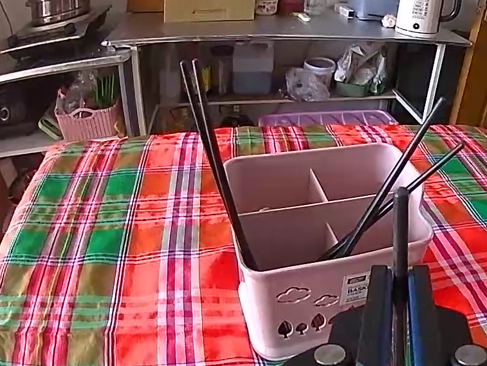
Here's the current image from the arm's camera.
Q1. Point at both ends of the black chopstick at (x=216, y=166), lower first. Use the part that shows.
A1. (x=254, y=271) and (x=188, y=59)

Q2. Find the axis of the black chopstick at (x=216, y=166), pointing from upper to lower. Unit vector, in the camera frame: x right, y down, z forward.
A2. (0.27, 0.87, 0.41)

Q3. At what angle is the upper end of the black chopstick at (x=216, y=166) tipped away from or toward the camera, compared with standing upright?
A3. 12° away

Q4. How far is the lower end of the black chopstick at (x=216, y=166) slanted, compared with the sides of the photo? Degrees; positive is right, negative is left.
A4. 17

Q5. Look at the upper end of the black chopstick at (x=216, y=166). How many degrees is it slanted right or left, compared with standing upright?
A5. 12° left

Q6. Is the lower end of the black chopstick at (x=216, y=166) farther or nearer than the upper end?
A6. Farther

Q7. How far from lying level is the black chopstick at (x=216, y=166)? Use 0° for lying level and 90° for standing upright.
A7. 73°

